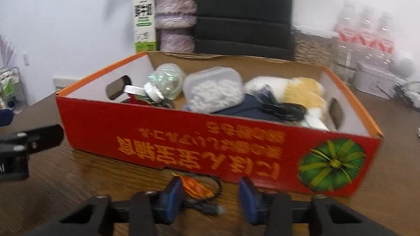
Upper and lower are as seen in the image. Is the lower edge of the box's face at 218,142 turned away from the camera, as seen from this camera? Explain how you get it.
Normal (right, down, forward): x=-0.24, y=0.49, z=-0.84
Result: Yes.
